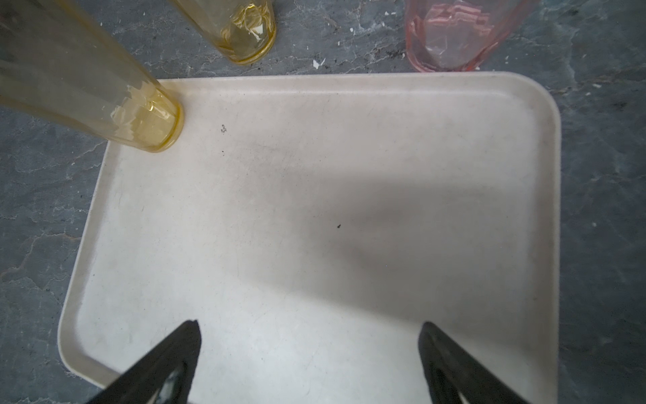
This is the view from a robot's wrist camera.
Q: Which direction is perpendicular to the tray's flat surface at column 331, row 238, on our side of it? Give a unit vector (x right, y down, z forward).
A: [-0.19, -0.17, -0.97]
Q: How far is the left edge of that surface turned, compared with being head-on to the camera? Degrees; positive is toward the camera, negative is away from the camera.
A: -9
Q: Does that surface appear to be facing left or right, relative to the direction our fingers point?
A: left
